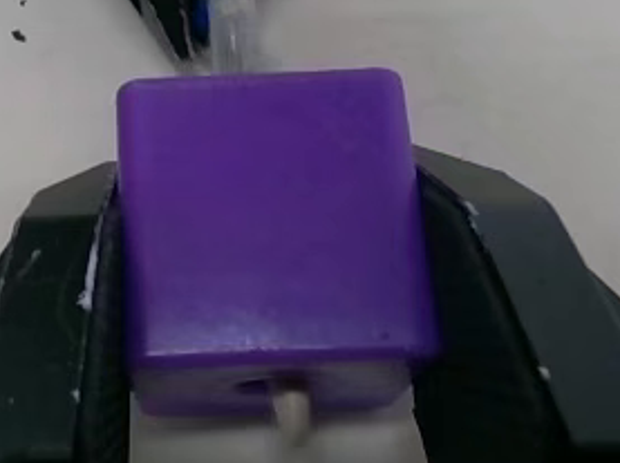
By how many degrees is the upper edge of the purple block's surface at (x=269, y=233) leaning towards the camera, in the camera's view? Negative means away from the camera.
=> -20
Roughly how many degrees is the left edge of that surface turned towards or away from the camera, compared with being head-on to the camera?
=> 3° towards the camera
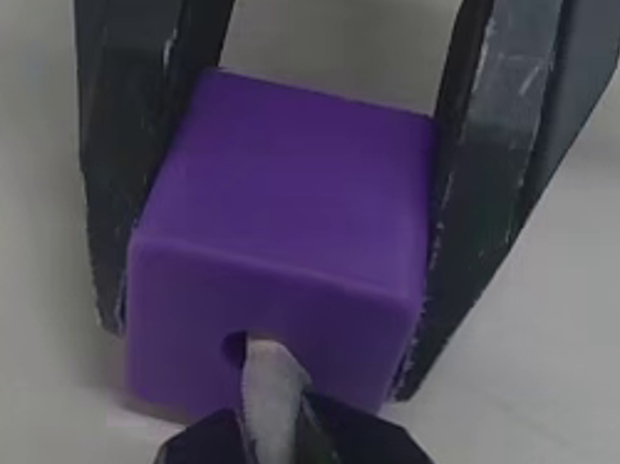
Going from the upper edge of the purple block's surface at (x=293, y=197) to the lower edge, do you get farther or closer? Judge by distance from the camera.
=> closer
